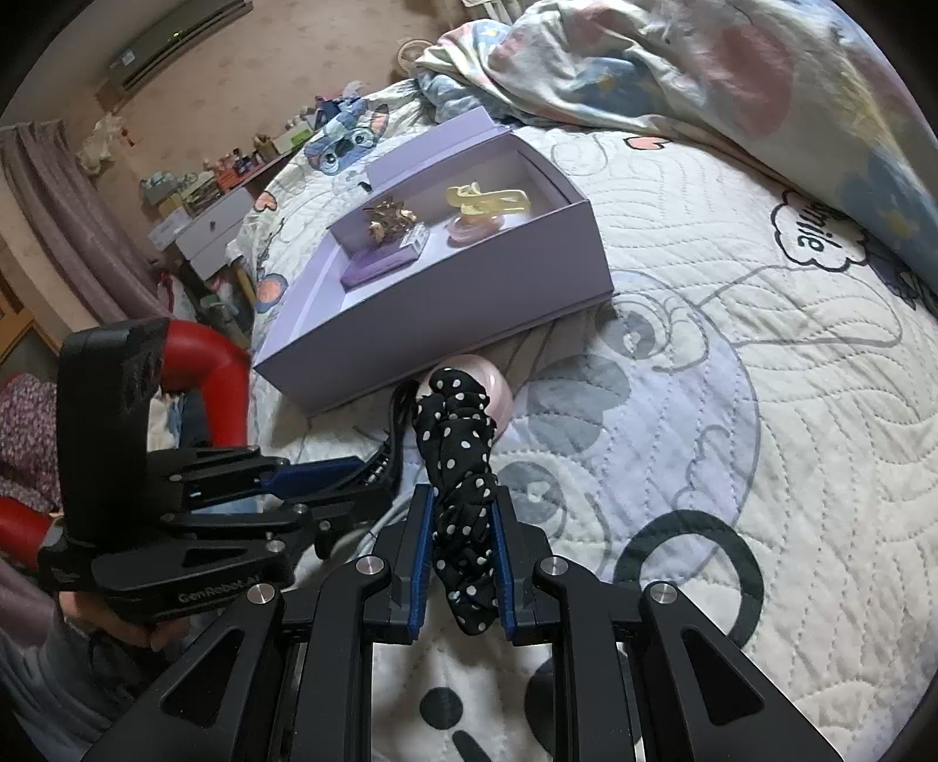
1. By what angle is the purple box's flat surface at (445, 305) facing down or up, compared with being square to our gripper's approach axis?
34 deg down
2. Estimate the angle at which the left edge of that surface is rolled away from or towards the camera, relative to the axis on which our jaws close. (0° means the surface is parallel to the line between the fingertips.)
2 deg towards
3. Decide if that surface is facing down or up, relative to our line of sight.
Down
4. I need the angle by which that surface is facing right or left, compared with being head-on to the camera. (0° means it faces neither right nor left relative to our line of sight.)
0 deg
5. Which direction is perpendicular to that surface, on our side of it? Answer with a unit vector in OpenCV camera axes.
x=0.05, y=0.72, z=-0.70
